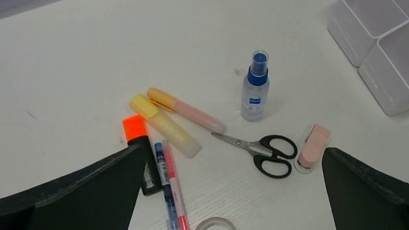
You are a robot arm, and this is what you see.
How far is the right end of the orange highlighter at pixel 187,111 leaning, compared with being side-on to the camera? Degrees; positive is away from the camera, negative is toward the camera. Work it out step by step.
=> Ends: right 225,130; left 147,91
Axis, left to right (right, down, forward): (0.87, 0.44, -0.22)
Result: -16
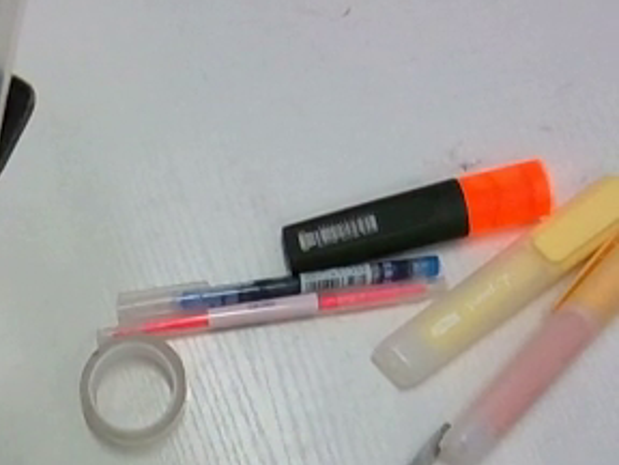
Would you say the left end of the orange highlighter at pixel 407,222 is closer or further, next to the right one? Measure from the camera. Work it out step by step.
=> Ends: left 283,253; right 552,185
Axis, right to left (right, down, forward): (-0.97, 0.21, -0.15)
Result: Closer.
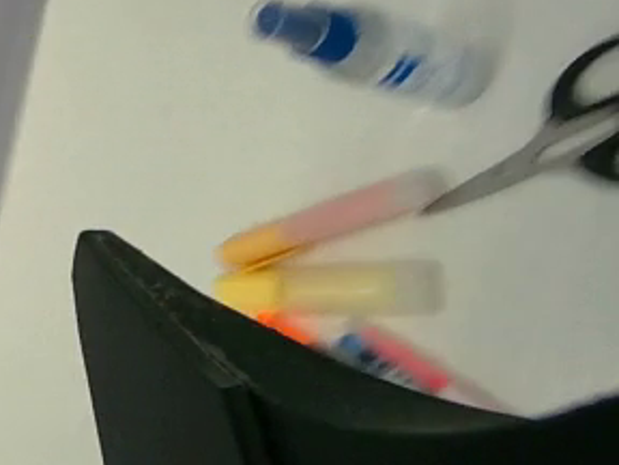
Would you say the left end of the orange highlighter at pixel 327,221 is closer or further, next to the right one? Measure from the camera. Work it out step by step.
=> Ends: left 220,259; right 445,179
Axis, right to left (right, down, forward): (-0.86, 0.34, 0.39)
Result: Further.
